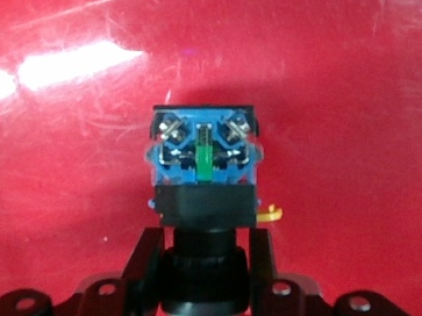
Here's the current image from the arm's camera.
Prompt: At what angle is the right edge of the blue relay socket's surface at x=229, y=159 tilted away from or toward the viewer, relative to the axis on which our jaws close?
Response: Away by 3°

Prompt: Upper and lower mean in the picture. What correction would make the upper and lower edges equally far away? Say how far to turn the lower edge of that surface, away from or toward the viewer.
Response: Turn it away from the viewer by 4°

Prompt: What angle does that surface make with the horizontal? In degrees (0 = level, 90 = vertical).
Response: 19°

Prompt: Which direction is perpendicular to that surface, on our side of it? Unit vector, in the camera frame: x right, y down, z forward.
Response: [0.00, -0.07, -1.00]

